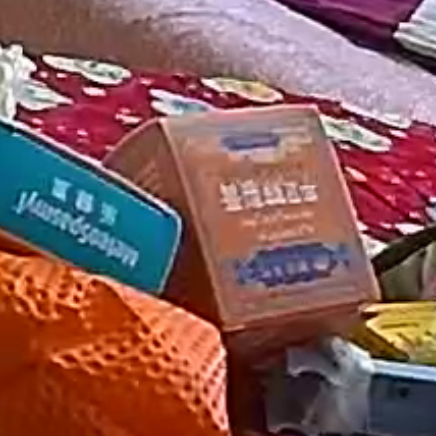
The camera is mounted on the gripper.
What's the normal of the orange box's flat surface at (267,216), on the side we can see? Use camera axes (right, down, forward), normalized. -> x=0.48, y=-0.36, z=-0.80
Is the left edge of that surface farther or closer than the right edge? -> Closer
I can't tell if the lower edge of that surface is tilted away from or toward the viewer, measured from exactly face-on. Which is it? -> Toward
